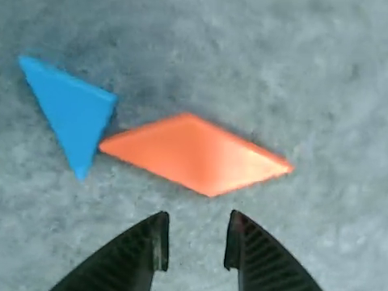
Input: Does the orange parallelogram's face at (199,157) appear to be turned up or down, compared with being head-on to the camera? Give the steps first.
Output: Normal (right, down, forward): x=0.06, y=0.32, z=-0.95
Result: Down
